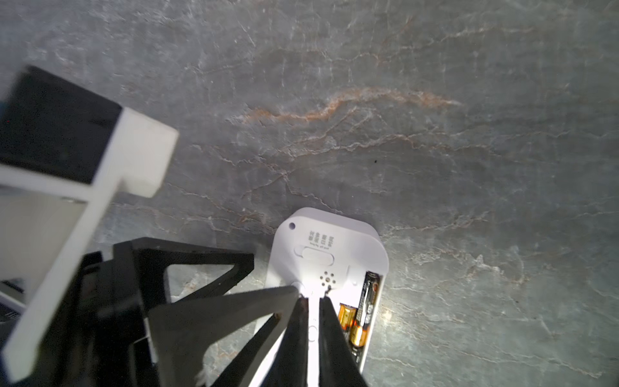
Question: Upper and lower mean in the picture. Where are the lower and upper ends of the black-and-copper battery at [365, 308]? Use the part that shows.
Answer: [354, 347] and [374, 273]

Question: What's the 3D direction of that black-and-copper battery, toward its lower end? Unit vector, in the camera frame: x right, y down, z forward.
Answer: (-0.27, 0.96, 0.06)

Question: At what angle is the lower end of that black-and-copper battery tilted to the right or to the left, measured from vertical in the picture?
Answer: Left by 15 deg.

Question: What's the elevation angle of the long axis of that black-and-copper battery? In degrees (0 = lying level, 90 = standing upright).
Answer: 1 deg.

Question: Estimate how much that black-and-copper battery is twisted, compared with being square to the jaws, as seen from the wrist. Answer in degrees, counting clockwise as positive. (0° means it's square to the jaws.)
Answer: 16

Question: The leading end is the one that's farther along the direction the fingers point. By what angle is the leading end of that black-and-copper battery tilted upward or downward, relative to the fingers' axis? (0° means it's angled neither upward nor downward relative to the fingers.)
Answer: Up by 65 deg.

